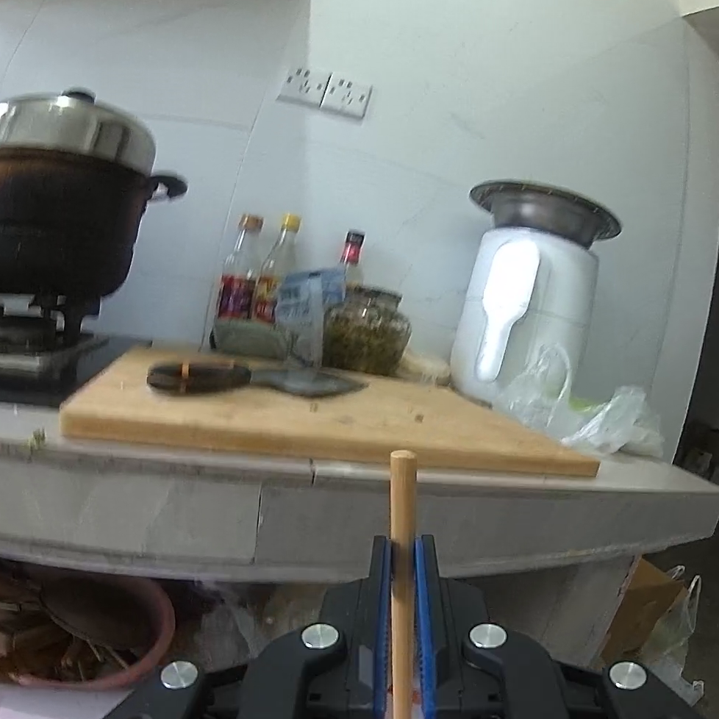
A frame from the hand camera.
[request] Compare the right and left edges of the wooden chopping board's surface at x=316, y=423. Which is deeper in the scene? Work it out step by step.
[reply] Normal (right, down, forward): (0.21, -0.97, -0.10)
Result: right
